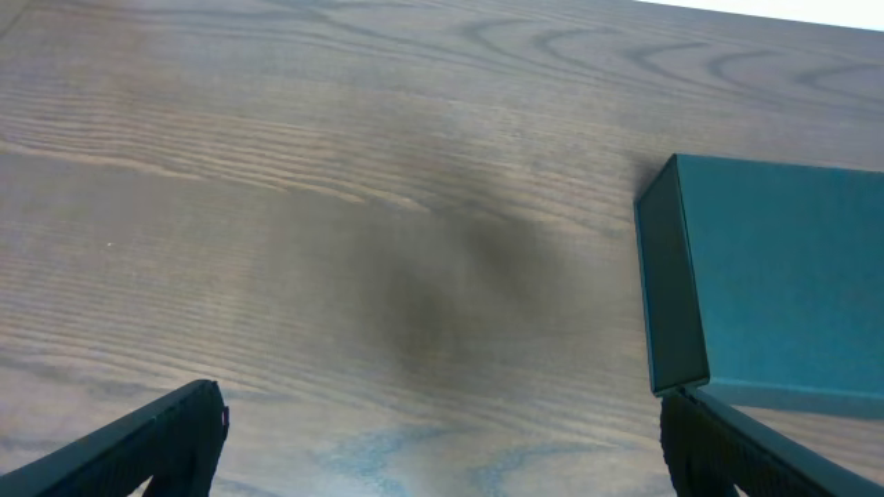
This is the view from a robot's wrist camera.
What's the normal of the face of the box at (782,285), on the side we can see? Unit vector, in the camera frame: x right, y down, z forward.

(0.01, -0.43, -0.90)

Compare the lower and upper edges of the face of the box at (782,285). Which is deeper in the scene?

The upper edge.

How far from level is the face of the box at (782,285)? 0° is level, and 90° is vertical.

1 degree.

